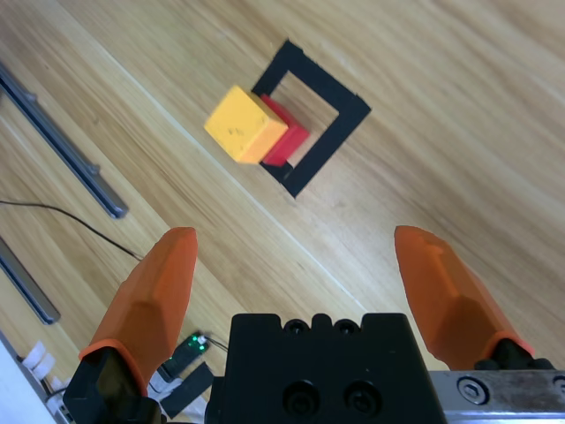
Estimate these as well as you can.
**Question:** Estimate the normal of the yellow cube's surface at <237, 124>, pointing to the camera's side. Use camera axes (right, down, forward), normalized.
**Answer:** (-0.35, 0.07, -0.93)

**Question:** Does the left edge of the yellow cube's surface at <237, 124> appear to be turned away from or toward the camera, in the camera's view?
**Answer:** Away.

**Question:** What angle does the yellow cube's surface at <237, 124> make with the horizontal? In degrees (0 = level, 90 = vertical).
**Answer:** 0 deg.

